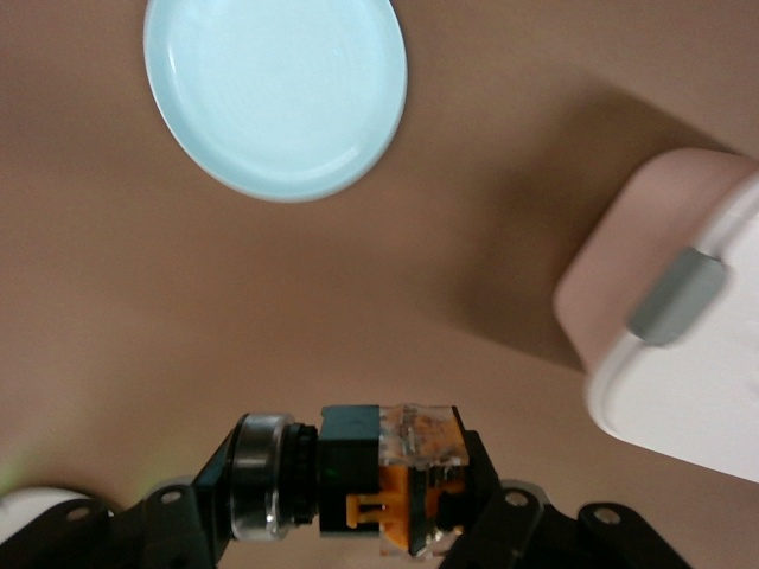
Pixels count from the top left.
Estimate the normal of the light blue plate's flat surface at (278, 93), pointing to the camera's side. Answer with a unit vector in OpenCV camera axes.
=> [0.08, 0.44, -0.89]
